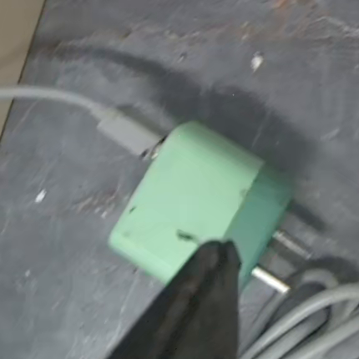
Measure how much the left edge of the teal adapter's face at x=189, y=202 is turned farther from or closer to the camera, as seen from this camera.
farther by 16 degrees
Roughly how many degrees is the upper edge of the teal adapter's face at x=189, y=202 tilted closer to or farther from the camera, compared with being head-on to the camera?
closer by 4 degrees
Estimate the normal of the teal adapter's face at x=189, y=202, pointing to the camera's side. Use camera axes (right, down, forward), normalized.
[-0.29, 0.04, -0.96]
